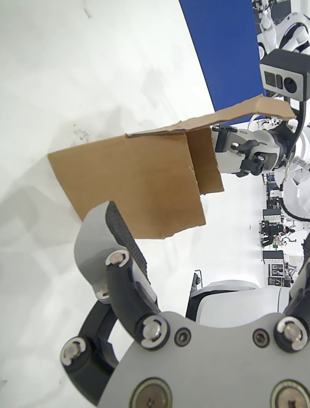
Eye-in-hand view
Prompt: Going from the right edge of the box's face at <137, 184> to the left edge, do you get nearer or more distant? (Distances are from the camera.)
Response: More distant

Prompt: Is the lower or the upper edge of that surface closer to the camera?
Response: Upper

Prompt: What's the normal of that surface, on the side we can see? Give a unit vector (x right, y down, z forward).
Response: x=-0.26, y=0.41, z=-0.88

